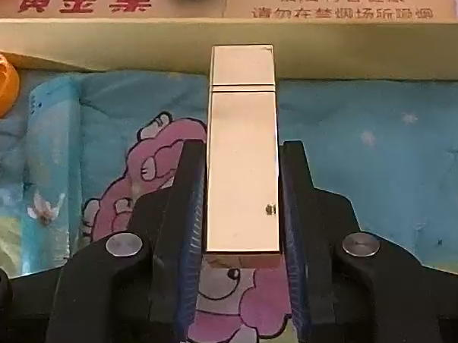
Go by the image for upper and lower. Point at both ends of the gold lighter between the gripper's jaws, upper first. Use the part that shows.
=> (238, 45) and (247, 256)
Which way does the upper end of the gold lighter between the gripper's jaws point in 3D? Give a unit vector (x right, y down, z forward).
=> (-0.02, -0.90, 0.43)
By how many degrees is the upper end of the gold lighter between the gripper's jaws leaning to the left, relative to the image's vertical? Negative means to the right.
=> 3
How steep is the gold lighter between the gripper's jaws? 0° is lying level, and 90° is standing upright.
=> 1°.
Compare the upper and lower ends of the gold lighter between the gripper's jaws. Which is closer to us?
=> Lower.
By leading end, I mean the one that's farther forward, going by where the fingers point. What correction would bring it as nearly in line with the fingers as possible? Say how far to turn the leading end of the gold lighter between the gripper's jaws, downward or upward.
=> Turn it 33° down.
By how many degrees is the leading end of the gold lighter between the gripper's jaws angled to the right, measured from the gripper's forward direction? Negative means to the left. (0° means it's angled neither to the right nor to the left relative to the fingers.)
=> -3
